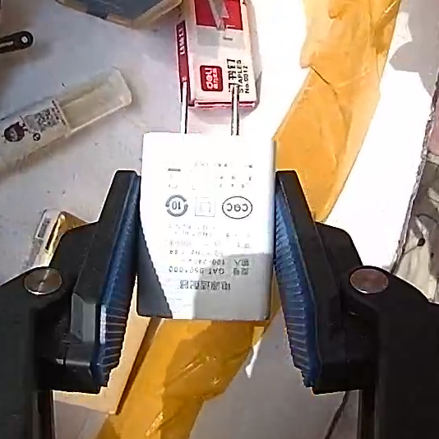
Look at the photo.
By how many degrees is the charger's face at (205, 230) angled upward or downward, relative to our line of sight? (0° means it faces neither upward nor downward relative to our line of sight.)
Downward by 5 deg.
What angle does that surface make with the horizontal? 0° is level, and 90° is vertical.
33 deg.
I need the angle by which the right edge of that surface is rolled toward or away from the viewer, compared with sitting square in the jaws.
Toward the viewer by 2 deg.
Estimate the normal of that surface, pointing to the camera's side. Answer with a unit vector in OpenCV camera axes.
[0.01, 0.07, -1.00]
